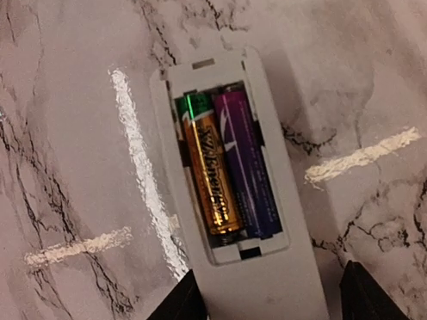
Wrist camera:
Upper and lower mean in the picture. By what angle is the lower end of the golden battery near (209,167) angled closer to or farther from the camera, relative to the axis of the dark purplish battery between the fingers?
1 degree closer
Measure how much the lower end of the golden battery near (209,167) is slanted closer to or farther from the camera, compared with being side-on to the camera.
5 degrees closer
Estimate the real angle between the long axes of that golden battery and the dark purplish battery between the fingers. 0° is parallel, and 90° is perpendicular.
1 degree
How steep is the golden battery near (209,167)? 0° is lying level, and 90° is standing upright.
1 degree
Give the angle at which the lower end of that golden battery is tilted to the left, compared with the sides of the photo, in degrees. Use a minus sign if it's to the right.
-13
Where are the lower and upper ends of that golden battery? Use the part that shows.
(228,242) and (194,93)
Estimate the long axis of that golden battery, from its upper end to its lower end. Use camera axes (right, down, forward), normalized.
(0.22, 0.97, -0.10)
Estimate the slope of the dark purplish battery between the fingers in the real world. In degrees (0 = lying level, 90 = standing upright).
0 degrees
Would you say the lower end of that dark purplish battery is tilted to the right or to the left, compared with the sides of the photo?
right
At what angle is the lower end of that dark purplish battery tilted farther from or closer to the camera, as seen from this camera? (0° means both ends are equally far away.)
2 degrees closer
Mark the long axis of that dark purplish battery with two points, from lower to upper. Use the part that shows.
(266,238) and (229,90)
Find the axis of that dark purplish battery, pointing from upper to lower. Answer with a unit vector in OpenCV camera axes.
(0.23, 0.97, -0.08)
